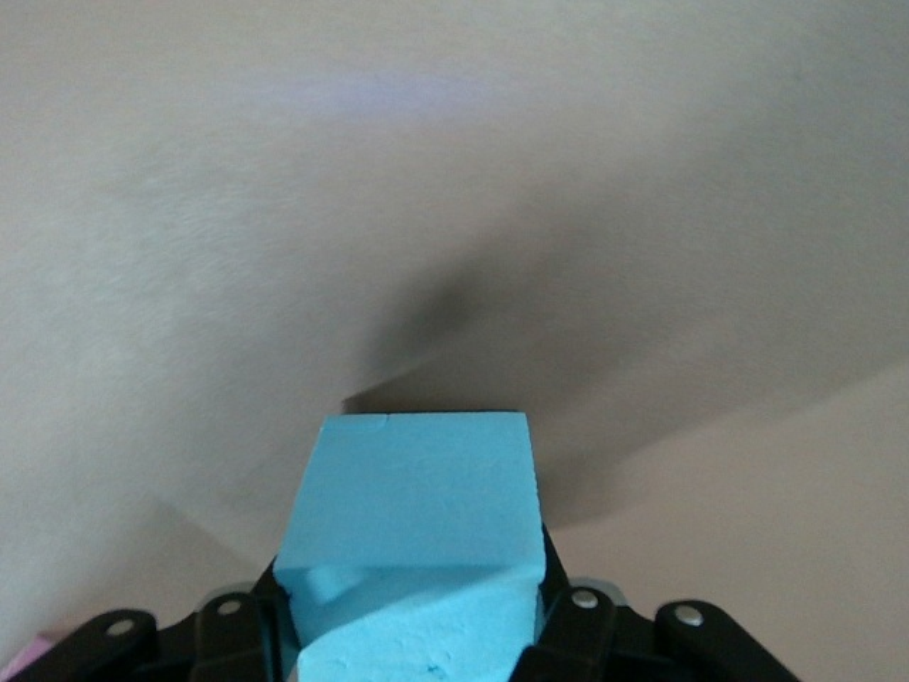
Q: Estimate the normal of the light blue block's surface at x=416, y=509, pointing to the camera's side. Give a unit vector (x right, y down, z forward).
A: (0.03, -0.88, -0.48)
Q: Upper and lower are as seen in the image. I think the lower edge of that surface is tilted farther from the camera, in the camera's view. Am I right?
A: no
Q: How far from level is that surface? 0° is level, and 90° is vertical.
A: 88 degrees
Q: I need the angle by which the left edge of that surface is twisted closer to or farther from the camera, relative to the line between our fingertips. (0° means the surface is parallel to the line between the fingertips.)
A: closer by 2 degrees
